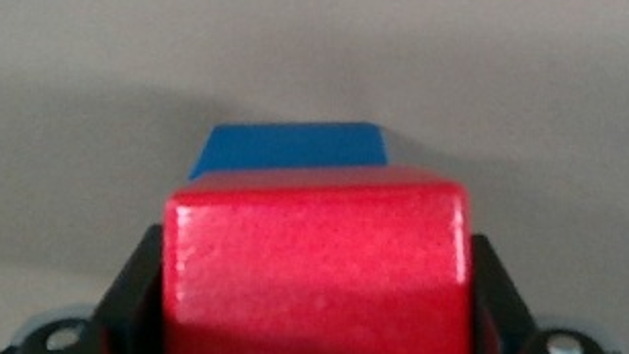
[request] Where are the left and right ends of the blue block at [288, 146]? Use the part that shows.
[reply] [189, 150] and [385, 142]
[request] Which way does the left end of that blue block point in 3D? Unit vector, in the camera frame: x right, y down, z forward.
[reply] [-0.99, 0.04, -0.12]
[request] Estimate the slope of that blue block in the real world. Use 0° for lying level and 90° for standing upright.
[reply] 8°
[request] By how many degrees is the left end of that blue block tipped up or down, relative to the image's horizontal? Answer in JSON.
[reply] {"direction": "down", "degrees": 2}
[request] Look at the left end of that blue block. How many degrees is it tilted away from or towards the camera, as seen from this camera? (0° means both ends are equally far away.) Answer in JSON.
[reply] {"direction": "towards", "degrees": 5}
